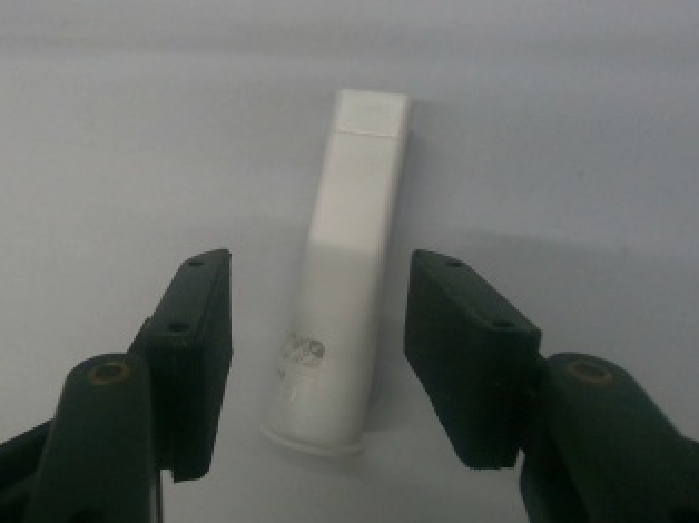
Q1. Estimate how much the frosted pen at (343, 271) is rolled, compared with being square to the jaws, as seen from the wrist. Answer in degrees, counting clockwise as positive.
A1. 11

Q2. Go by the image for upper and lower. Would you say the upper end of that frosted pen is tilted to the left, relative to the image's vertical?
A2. No.

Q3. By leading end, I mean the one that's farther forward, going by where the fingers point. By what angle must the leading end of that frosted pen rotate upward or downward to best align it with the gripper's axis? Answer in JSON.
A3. {"turn": "down", "degrees": 66}

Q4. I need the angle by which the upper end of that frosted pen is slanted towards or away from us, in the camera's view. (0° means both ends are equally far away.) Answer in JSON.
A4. {"direction": "away", "degrees": 6}

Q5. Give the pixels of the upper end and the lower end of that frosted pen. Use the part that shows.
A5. (374, 91) and (311, 452)

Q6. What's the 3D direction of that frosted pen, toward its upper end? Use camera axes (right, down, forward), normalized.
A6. [0.17, -0.98, 0.12]

